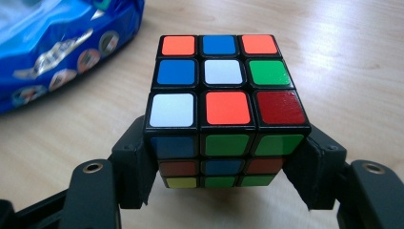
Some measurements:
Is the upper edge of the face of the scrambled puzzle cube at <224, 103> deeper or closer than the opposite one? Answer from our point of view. Deeper
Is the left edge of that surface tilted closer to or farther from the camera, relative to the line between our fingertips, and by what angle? 0°
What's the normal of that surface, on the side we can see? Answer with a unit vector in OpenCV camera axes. [0.02, -0.55, -0.83]
